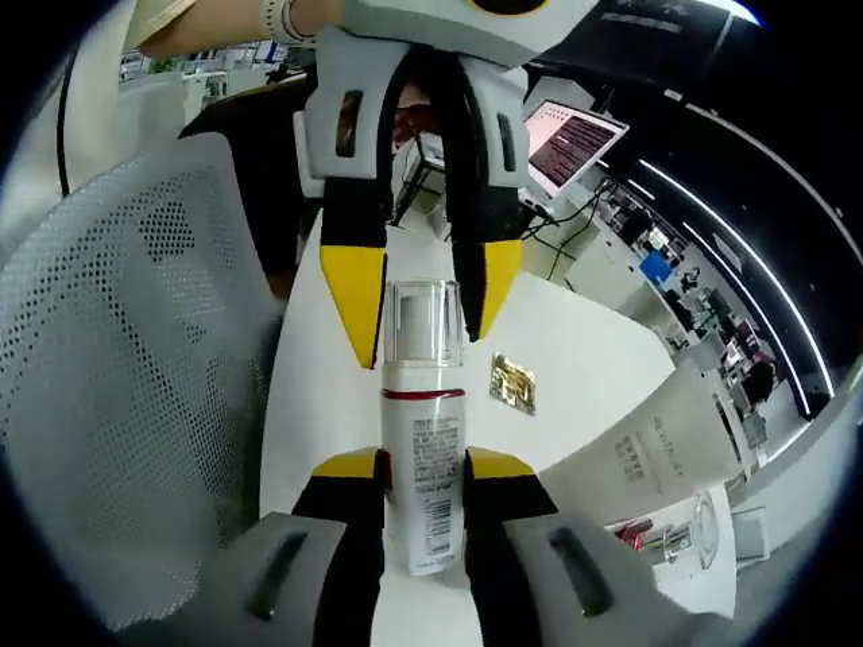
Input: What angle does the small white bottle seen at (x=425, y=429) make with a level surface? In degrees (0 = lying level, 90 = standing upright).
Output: 31 degrees
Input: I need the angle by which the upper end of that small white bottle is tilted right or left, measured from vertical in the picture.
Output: 1 degree left
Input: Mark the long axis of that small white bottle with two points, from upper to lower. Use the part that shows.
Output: (x=422, y=281) and (x=428, y=574)
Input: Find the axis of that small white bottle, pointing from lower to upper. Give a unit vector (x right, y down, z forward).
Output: [-0.02, -0.99, 0.16]
